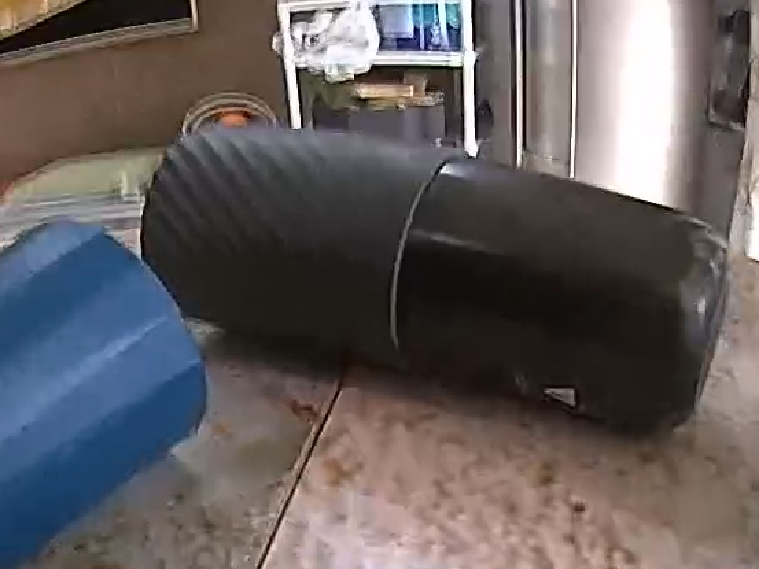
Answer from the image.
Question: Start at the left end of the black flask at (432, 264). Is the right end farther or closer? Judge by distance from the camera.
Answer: closer

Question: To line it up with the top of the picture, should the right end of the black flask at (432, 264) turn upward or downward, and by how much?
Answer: turn it 12 degrees upward

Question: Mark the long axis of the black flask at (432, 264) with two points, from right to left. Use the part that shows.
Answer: (717, 343) and (139, 223)

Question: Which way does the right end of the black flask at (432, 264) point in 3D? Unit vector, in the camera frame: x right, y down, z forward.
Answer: [0.92, 0.18, -0.36]

